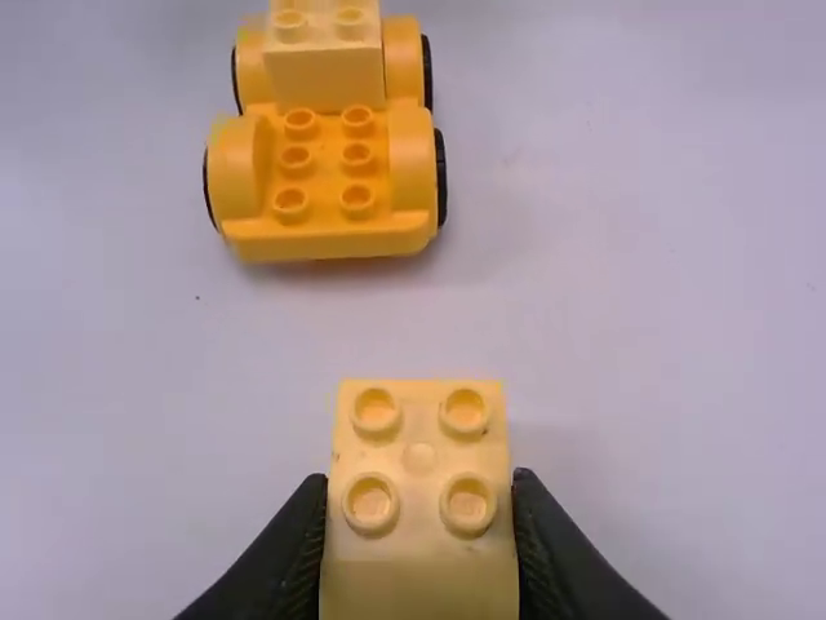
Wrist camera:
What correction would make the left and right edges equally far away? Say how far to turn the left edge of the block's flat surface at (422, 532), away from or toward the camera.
0°

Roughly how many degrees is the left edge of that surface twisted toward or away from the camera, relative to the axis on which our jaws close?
0°

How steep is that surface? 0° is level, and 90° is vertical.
6°

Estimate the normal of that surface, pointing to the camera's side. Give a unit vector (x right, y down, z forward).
[-0.02, -0.48, -0.87]

